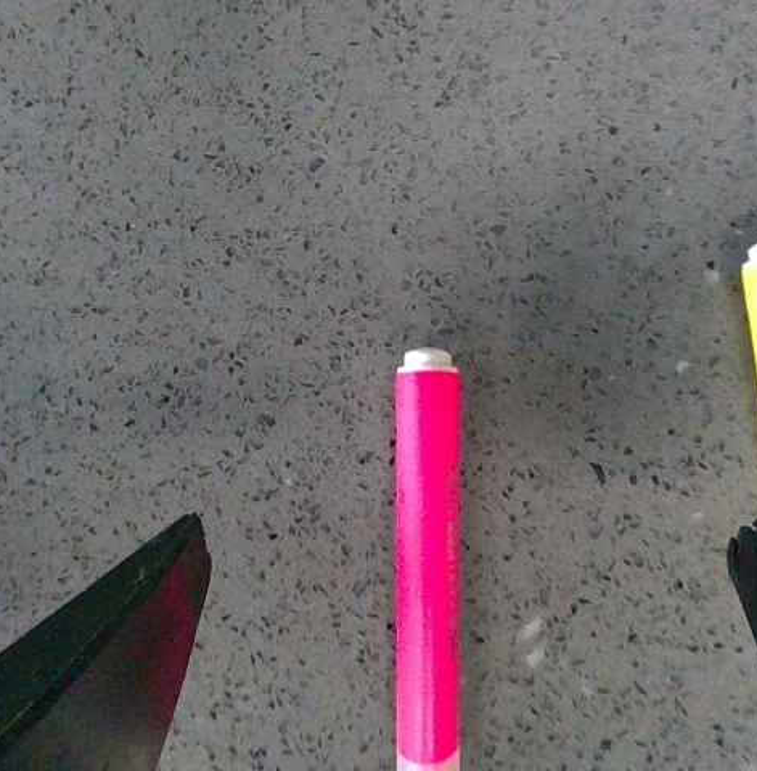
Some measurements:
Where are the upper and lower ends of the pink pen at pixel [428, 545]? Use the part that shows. [426, 349] and [431, 770]
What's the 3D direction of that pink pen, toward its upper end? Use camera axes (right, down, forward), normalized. x=-0.01, y=-1.00, z=0.06
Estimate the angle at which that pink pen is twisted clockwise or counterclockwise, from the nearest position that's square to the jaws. Counterclockwise by 2°
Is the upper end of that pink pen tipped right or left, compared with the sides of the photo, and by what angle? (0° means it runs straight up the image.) Left by 1°
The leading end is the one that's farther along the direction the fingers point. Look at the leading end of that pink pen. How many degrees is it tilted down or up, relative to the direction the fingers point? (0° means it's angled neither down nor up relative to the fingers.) Up by 57°
